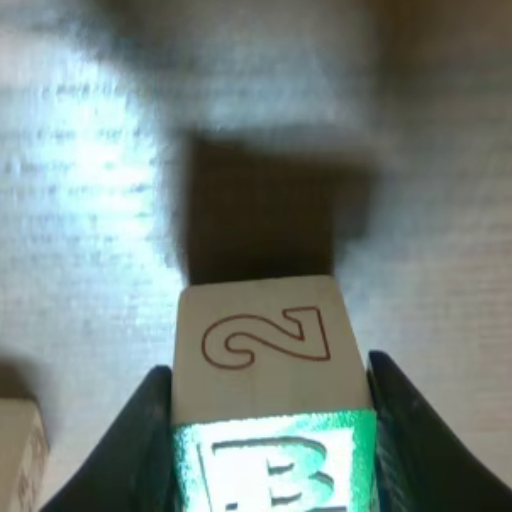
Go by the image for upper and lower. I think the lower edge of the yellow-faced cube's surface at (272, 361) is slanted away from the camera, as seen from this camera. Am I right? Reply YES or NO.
NO
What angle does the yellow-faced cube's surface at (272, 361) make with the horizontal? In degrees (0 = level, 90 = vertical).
86 degrees.
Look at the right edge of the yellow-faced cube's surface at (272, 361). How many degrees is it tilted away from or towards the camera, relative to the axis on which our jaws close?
1 degree towards the camera.
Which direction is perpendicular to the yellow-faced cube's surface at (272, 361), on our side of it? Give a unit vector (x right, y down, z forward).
[-0.02, -0.76, -0.65]
